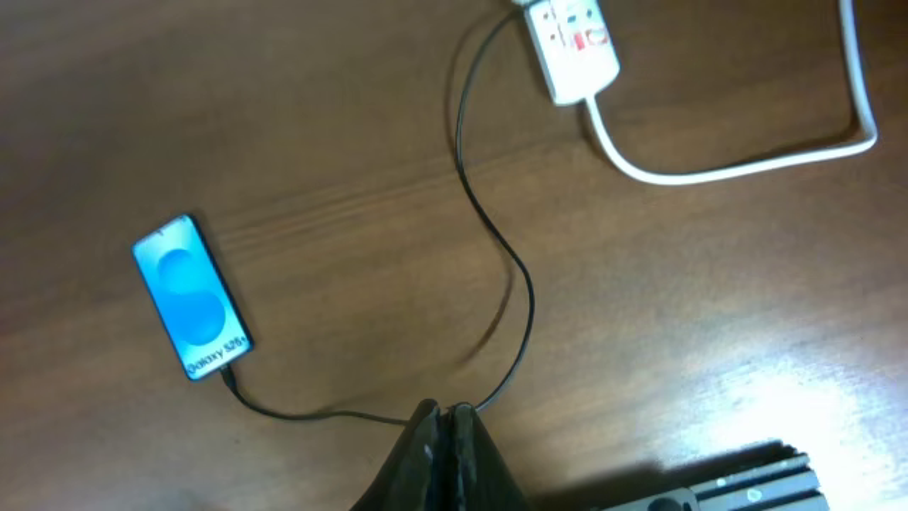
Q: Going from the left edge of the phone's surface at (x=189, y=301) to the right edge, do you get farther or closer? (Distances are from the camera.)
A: closer
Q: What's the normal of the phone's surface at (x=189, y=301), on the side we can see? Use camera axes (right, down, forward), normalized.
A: x=-0.12, y=-0.10, z=-0.99
